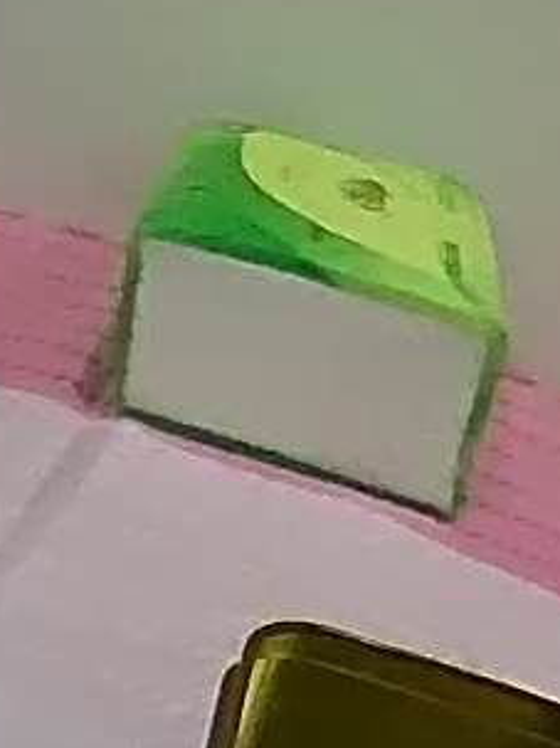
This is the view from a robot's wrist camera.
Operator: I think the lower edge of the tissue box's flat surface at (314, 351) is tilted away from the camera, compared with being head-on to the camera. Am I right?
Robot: yes
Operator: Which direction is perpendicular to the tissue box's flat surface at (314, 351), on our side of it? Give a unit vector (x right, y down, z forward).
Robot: (-0.09, 0.34, -0.94)
